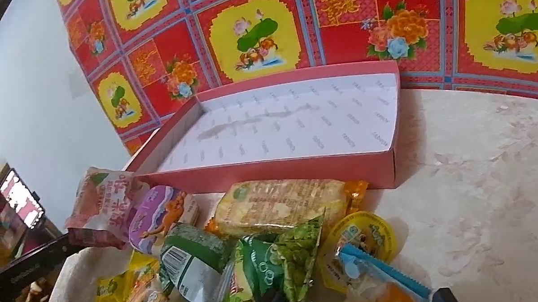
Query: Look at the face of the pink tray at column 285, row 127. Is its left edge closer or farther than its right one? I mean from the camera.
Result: Farther
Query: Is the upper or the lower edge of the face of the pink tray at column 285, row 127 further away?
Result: The upper edge
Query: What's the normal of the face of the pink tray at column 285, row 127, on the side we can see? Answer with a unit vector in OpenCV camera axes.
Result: (-0.34, -0.78, -0.53)
